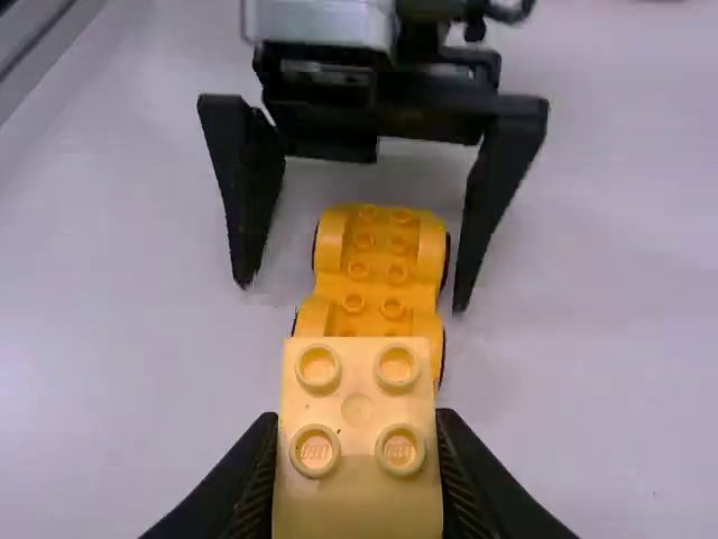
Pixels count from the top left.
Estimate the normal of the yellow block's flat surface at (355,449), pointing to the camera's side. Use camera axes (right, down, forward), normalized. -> x=0.00, y=-0.48, z=-0.87
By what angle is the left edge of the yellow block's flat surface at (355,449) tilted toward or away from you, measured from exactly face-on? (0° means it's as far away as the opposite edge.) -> 0°
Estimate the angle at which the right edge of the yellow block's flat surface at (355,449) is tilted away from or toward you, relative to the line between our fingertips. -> 1° away
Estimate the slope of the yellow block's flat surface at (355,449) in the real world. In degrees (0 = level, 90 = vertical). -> 5°
